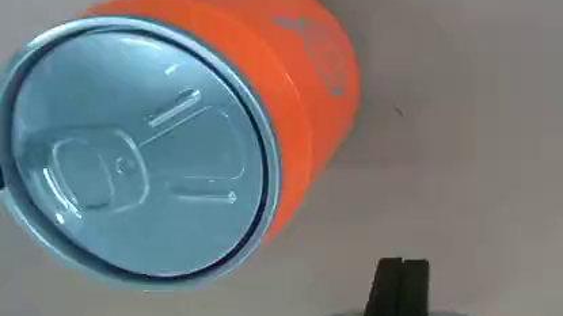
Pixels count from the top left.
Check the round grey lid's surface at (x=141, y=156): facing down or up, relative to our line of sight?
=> Down.
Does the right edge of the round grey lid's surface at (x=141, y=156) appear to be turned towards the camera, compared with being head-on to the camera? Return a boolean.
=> True
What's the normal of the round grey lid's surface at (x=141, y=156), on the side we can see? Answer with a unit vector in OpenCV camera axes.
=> x=-0.30, y=0.38, z=-0.87
